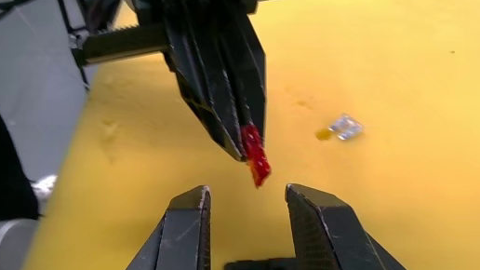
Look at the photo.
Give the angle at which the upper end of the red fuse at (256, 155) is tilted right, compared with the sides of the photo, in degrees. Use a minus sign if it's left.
-15
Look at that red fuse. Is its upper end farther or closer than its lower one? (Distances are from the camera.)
Farther
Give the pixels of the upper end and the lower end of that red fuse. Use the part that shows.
(247, 125) and (264, 185)
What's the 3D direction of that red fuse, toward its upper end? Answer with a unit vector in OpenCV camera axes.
(-0.22, -0.87, 0.44)
